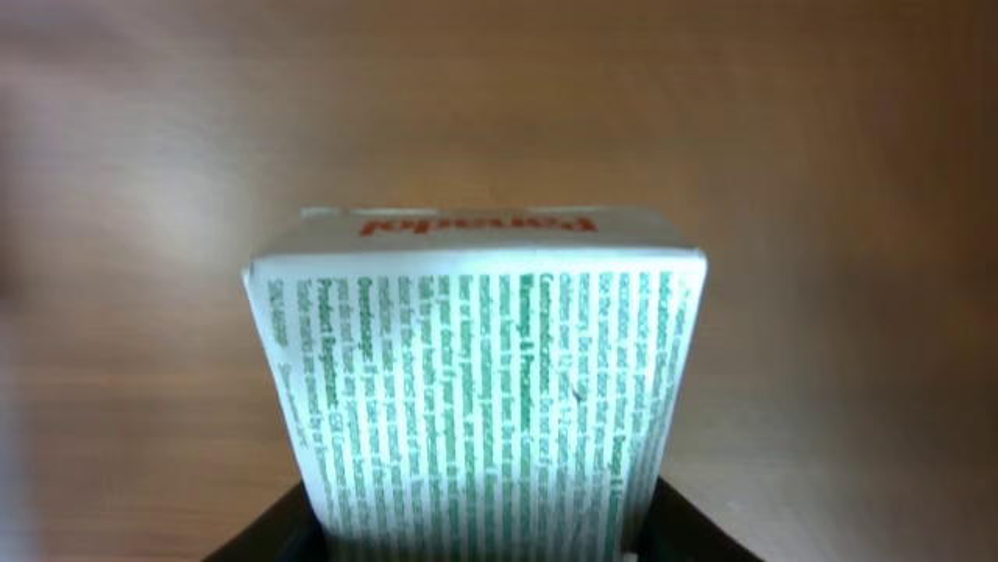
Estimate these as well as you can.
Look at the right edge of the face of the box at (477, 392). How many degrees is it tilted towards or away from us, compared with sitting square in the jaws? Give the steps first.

Normal (right, down, forward): x=0.04, y=0.39, z=-0.92
Line between the fingertips: x=1.00, y=0.01, z=0.00
Result: 2 degrees away

